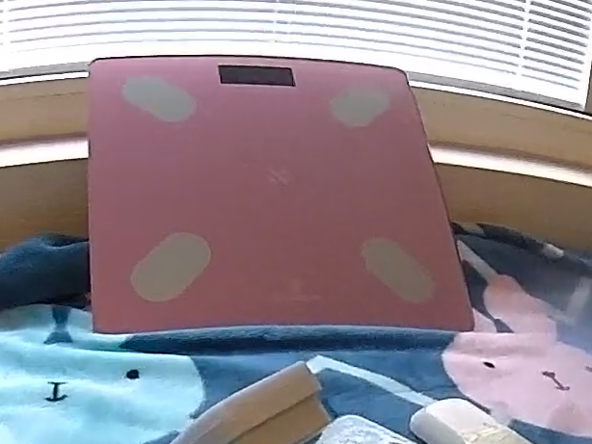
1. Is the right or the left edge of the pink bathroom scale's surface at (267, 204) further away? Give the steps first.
Normal (right, down, forward): x=0.22, y=-0.54, z=-0.81
Result: right
